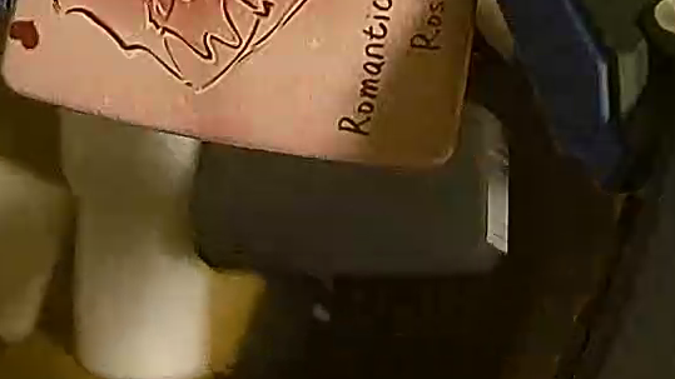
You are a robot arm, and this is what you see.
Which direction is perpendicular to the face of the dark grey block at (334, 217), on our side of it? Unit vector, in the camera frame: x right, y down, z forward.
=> [-0.34, -0.05, -0.94]
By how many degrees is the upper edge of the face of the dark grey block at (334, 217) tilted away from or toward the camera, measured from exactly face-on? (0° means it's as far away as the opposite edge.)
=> away by 1 degree
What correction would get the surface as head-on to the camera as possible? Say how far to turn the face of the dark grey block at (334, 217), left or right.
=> turn it right by 20 degrees
